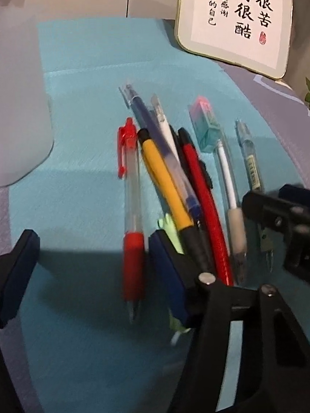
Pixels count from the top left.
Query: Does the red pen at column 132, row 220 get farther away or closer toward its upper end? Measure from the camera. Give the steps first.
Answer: Ends: upper column 126, row 118; lower column 133, row 322
Axis, lower to upper (right, down, forward): (-0.10, -0.88, 0.47)
Result: Farther away
